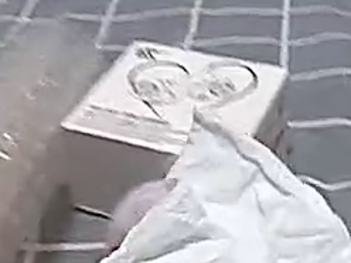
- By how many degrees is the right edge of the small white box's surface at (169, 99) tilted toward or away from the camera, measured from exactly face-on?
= Toward by 3°
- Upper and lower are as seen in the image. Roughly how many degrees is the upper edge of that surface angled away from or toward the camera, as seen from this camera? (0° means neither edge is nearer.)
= Away by 56°
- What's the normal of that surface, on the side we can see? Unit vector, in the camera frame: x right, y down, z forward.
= x=-0.02, y=-0.81, z=-0.58
